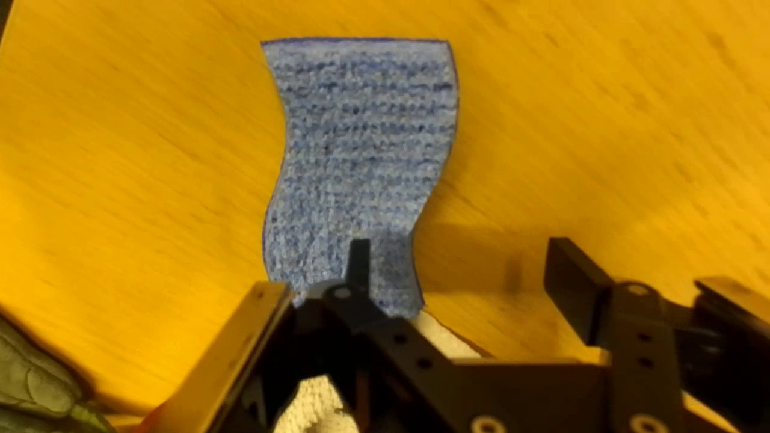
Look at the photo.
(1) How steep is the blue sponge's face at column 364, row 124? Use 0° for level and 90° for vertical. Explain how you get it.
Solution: Normal (right, down, forward): [-0.04, 0.40, -0.92]
Up: [0.01, 0.46, -0.89]
Result: 5°
